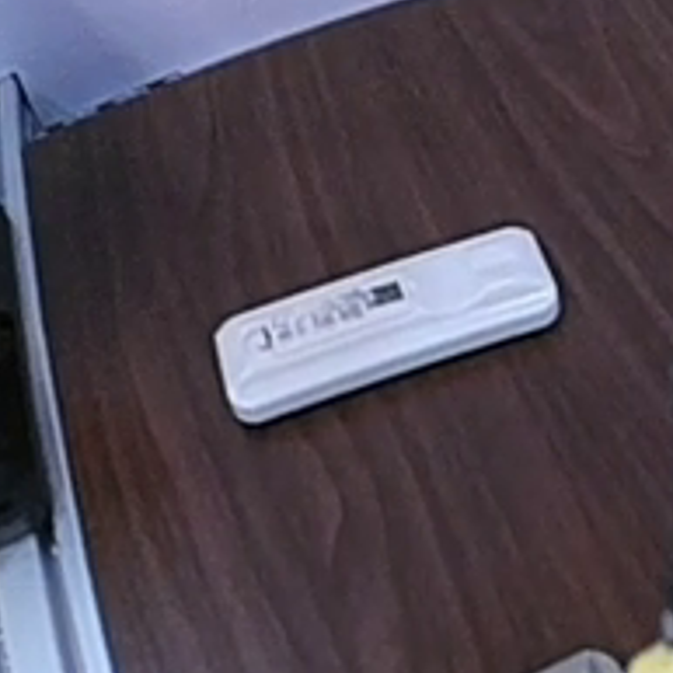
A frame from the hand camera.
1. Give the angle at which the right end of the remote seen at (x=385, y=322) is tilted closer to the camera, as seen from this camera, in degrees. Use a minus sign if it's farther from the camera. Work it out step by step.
Ends: right (x=552, y=271); left (x=221, y=379)
Axis, left to right (right, down, forward): (0.95, -0.30, 0.02)
Result: -3
